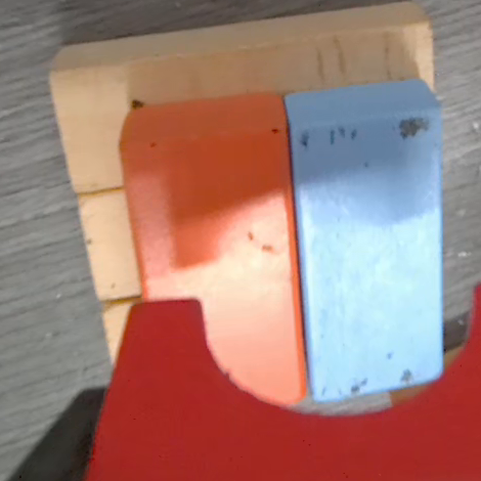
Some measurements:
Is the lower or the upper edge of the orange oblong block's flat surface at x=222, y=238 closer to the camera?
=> upper
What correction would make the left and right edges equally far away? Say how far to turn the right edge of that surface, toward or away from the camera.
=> turn it toward the camera by 4 degrees
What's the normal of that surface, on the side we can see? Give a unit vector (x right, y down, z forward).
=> (0.08, 0.55, -0.83)
